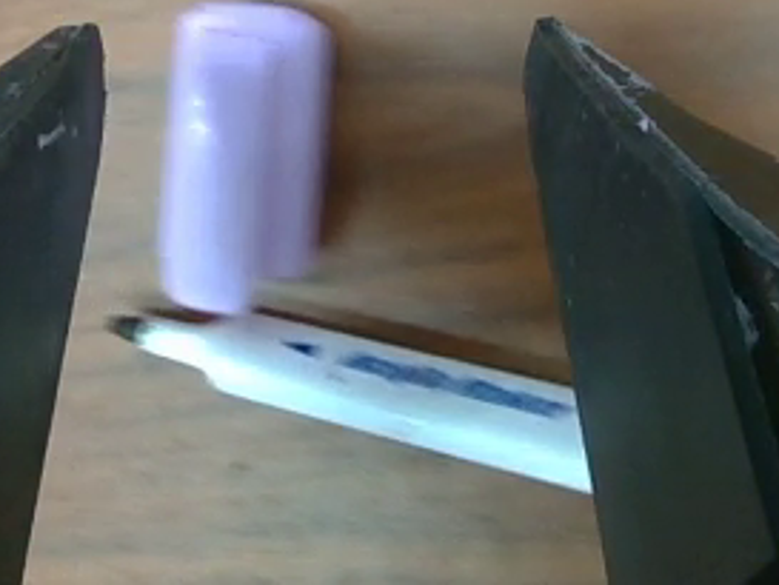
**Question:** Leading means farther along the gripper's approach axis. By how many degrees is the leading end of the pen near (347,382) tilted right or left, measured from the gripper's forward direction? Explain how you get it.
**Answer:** Ends: left (110,319); right (595,447)
Axis, right to left (right, down, forward): (-0.95, -0.21, 0.22)
Fingers: (-0.03, -0.93, 0.36)
Result: 72 degrees left

